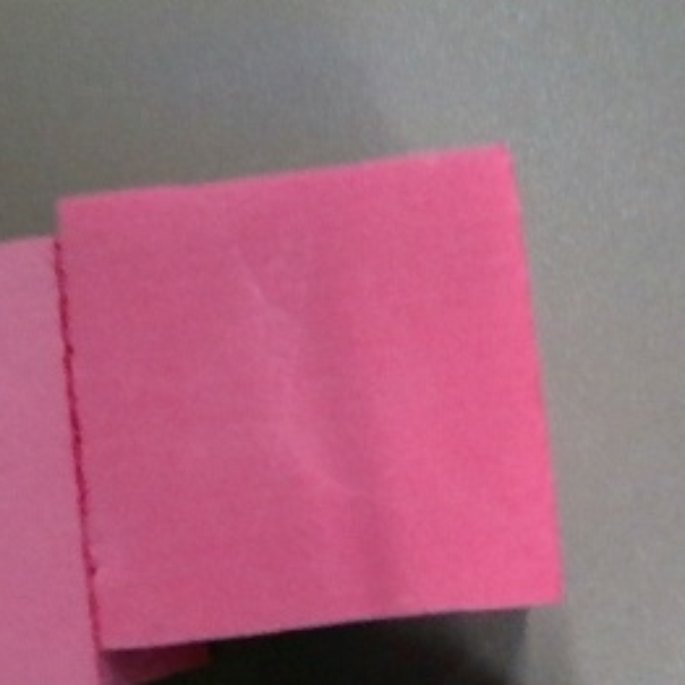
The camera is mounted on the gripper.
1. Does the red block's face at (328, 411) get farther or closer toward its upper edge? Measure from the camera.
Farther.
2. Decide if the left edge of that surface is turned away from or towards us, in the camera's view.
Away.
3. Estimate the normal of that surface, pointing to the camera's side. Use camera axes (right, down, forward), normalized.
(-0.14, -0.25, -0.96)
